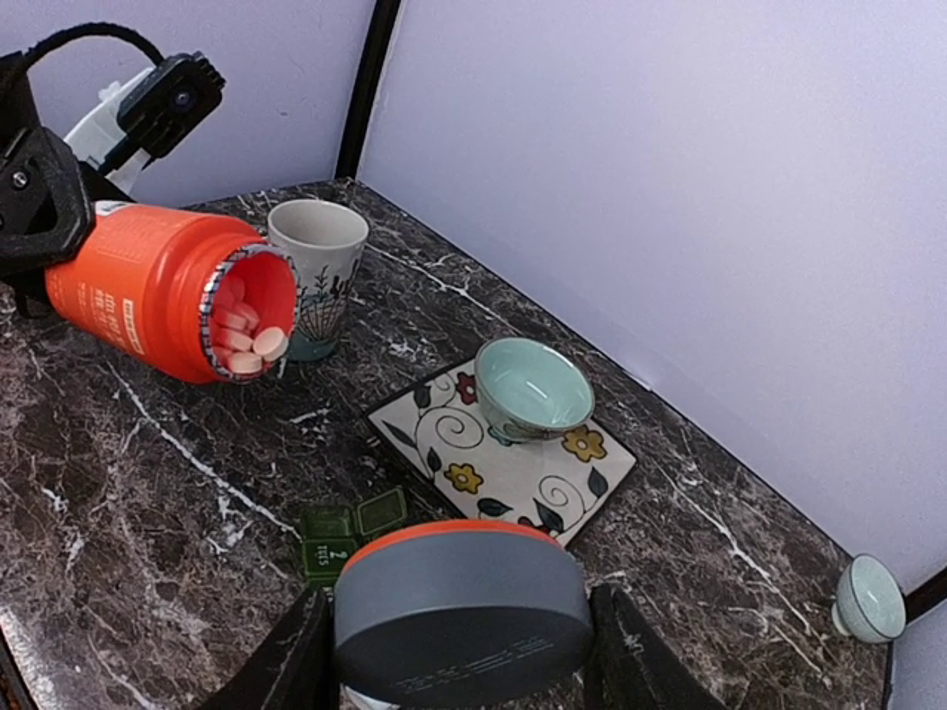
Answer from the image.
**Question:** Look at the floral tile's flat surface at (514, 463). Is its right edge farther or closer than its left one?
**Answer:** Farther.

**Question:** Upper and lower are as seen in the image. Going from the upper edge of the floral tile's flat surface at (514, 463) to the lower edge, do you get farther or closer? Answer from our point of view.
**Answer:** Closer.

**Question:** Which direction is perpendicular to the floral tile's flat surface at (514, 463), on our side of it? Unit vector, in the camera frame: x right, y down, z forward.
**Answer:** x=0.30, y=-0.73, z=-0.62

